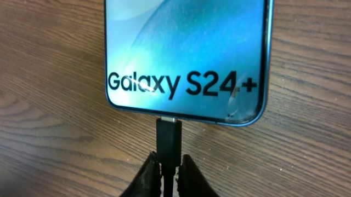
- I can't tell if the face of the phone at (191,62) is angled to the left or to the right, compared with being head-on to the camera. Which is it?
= left
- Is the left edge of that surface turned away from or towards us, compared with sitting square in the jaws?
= away
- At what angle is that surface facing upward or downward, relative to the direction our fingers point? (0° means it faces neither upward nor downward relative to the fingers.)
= 18 degrees up
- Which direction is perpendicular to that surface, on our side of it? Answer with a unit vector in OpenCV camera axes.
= (-0.37, 0.12, -0.92)
